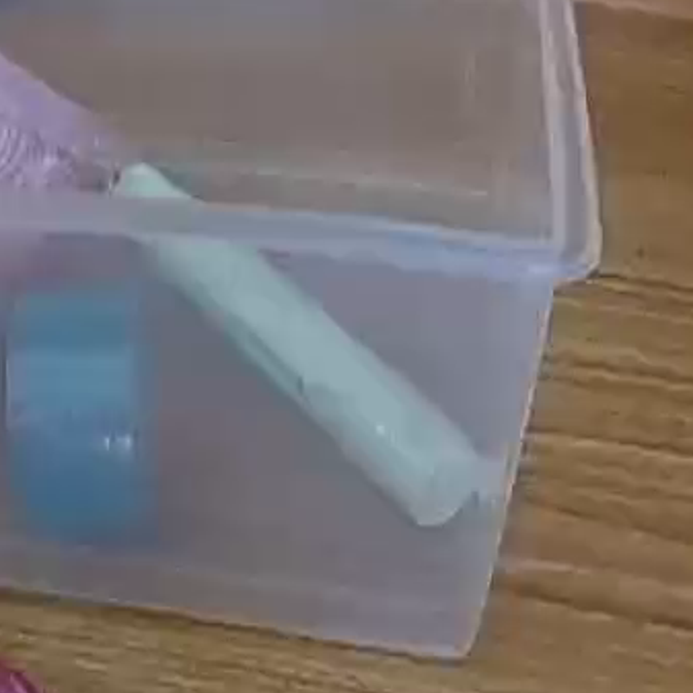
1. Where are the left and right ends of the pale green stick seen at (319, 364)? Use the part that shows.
(162, 225) and (470, 508)
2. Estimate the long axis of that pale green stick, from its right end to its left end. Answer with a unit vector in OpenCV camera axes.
x=-0.67, y=-0.62, z=-0.41
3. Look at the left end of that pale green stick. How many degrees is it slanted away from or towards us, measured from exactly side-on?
towards us by 24 degrees
